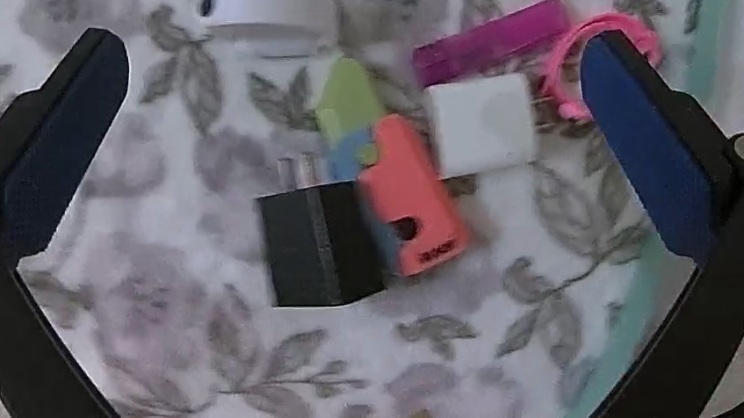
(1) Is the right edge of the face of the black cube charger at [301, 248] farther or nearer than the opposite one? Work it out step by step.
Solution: Normal (right, down, forward): x=-0.56, y=0.16, z=-0.82
Result: nearer
